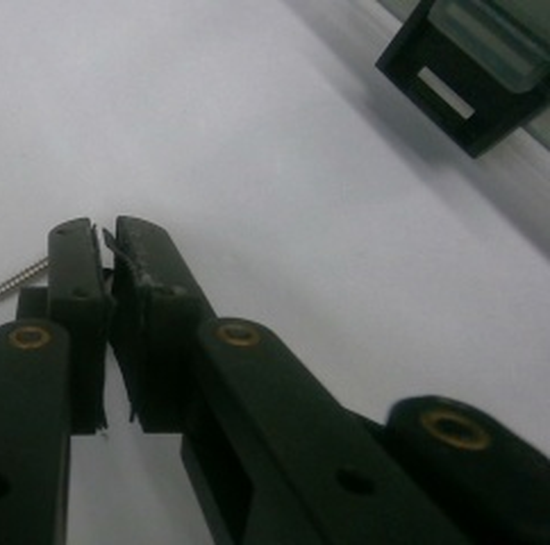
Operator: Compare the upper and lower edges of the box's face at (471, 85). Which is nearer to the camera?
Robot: upper
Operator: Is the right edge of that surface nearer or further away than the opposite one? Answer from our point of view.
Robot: nearer
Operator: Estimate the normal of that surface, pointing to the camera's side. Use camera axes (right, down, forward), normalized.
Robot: x=-0.77, y=0.51, z=-0.38
